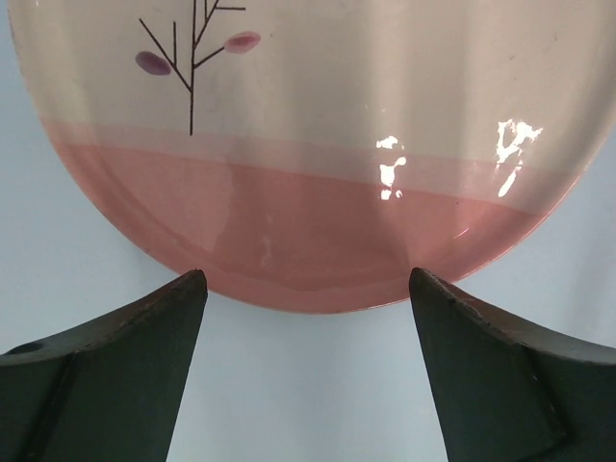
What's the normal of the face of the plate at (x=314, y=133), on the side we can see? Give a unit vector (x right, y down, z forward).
x=-0.06, y=0.33, z=-0.94
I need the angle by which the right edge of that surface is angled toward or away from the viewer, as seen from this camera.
Toward the viewer by 3 deg
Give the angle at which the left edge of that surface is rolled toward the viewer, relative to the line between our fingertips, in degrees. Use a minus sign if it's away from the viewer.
-3
